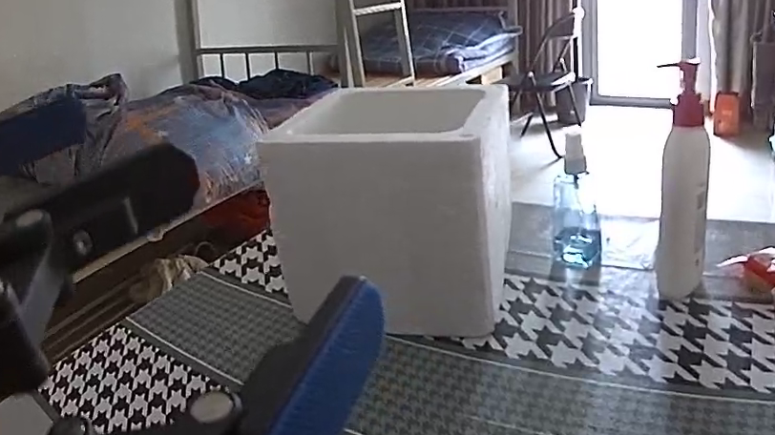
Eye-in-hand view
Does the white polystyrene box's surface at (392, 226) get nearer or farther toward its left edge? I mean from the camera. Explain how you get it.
Normal (right, down, forward): (-0.29, 0.43, -0.86)
Result: farther
